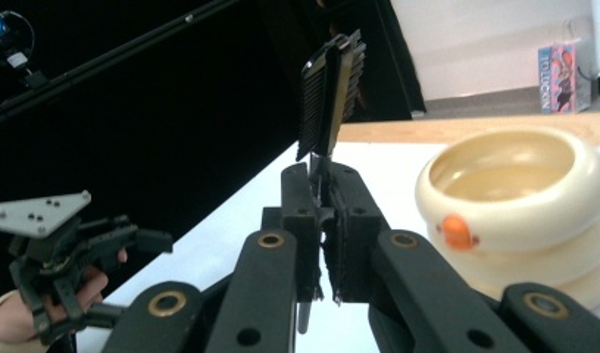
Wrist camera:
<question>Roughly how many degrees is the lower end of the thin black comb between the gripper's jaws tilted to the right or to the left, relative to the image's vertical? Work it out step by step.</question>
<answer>Ends: lower (310, 163); upper (347, 28)
Result: to the left by 15 degrees</answer>
